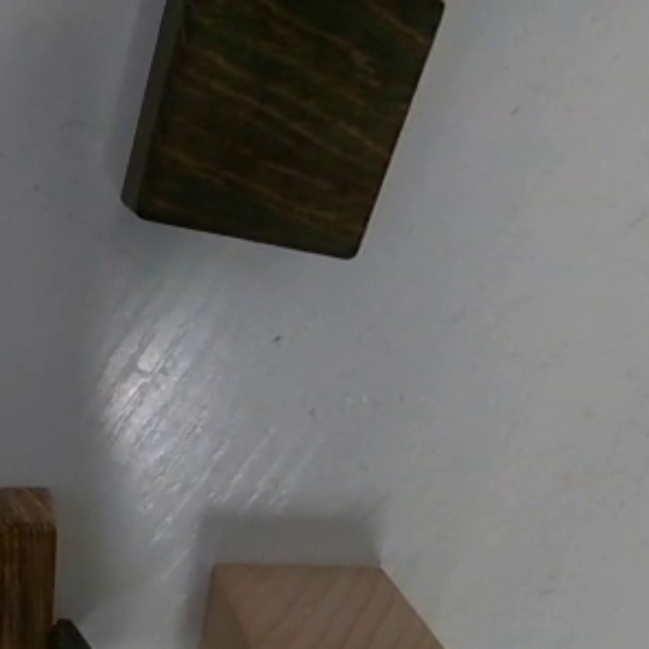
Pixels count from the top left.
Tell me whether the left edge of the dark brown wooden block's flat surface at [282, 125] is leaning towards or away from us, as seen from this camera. Towards.
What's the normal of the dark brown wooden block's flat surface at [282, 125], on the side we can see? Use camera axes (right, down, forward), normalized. (0.33, 0.30, -0.90)
